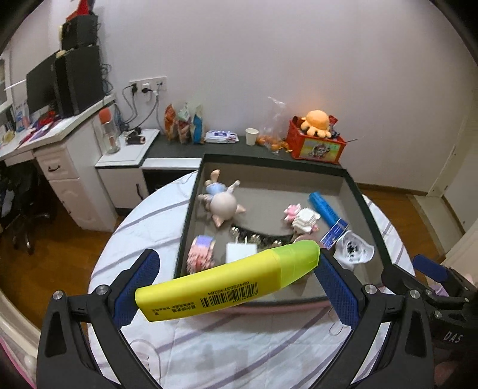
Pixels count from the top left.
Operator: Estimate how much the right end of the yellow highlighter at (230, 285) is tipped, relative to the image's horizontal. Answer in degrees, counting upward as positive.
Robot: 18
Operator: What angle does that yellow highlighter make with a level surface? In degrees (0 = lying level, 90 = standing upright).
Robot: 3 degrees.
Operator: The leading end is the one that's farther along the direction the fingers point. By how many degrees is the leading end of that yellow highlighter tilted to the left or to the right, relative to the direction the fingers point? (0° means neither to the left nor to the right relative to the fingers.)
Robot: 73 degrees right.
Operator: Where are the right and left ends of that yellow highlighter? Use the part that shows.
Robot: (319, 248) and (137, 306)
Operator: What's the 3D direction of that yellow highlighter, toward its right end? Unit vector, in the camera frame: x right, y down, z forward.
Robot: x=0.93, y=-0.23, z=0.27
